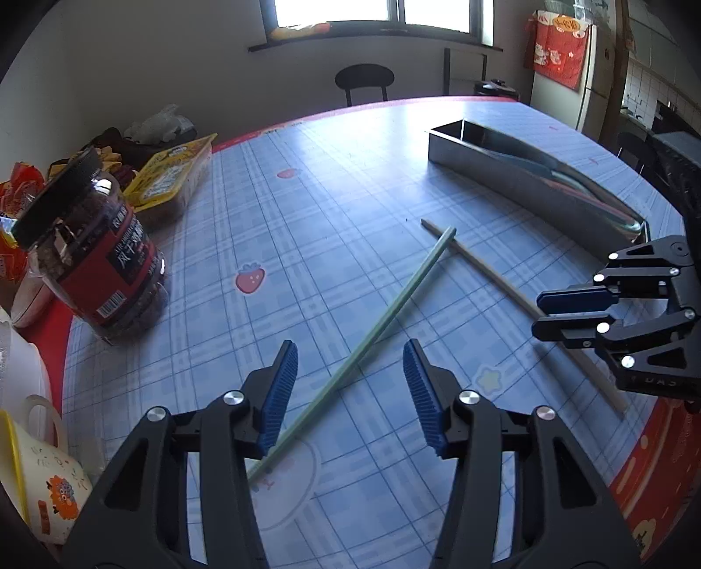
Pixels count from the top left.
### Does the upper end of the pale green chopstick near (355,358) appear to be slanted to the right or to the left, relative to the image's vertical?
Right

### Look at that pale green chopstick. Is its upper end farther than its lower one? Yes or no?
Yes

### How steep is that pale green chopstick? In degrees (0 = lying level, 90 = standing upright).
3°

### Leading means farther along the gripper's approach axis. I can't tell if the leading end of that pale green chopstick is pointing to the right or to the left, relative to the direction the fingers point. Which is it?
Right

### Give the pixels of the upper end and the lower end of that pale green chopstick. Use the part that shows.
(453,227) and (248,478)

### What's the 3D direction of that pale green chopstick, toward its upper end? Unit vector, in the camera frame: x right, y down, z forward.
x=0.61, y=-0.68, z=0.40

